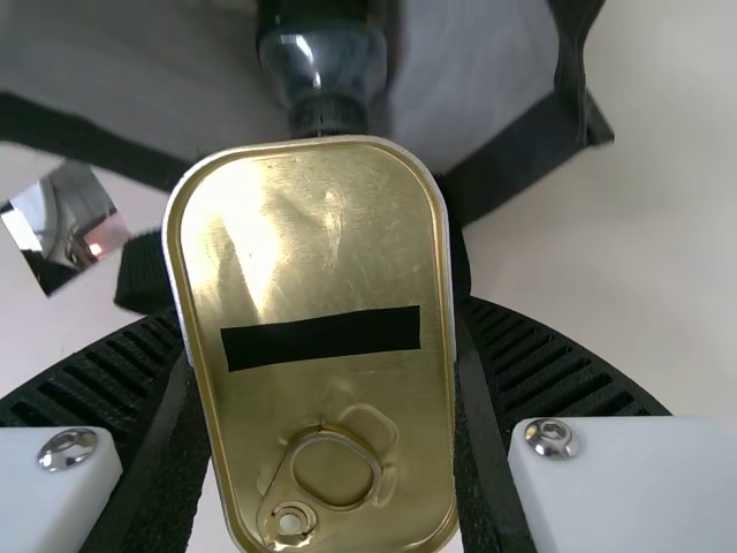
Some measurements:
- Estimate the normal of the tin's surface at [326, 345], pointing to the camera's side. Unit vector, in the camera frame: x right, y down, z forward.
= (0.06, 0.11, -0.99)
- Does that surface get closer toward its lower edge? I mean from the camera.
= no
